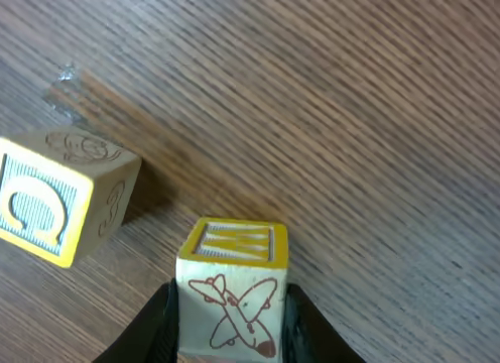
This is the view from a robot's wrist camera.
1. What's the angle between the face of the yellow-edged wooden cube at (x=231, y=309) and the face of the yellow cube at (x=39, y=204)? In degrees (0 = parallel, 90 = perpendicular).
6 deg.
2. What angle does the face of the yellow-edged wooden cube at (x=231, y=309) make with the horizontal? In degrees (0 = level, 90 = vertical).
6 deg.
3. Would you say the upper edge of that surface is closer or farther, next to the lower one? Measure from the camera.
Closer.
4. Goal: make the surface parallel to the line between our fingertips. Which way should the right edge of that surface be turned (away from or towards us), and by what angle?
Turn it away from us by 6 deg.
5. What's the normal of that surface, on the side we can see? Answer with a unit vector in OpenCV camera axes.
x=-0.06, y=0.18, z=-0.98
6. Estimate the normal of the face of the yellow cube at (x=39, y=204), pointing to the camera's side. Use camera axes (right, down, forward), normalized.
x=-0.11, y=0.27, z=-0.96
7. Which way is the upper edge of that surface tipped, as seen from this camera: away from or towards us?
Towards.
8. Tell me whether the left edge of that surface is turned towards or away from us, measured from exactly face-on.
Away.
